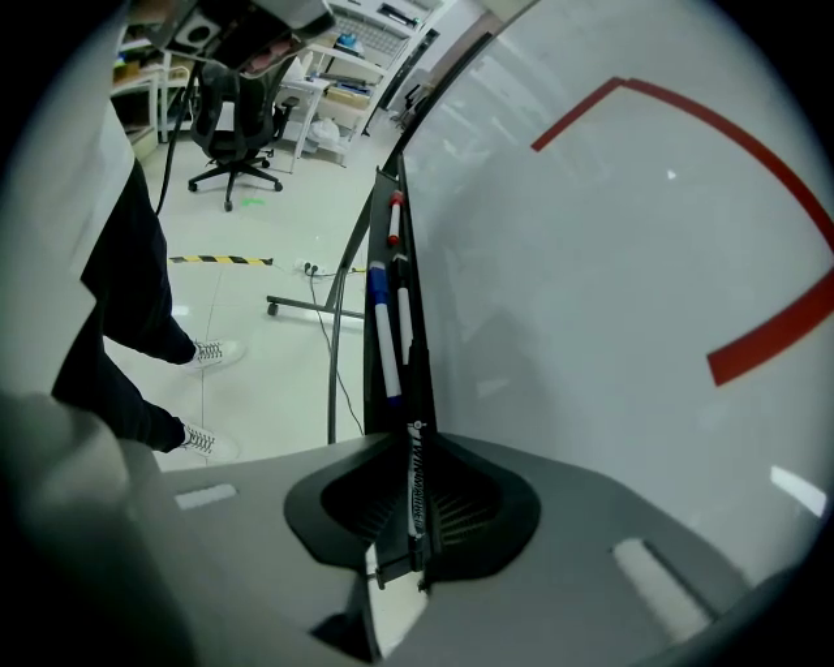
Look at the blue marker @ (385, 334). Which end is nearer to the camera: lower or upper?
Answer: lower
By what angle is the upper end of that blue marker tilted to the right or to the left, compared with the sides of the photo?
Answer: left by 8 deg
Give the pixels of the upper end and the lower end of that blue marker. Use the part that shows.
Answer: (376, 262) and (395, 406)
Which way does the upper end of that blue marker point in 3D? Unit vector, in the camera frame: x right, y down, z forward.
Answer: (-0.19, -0.88, 0.44)
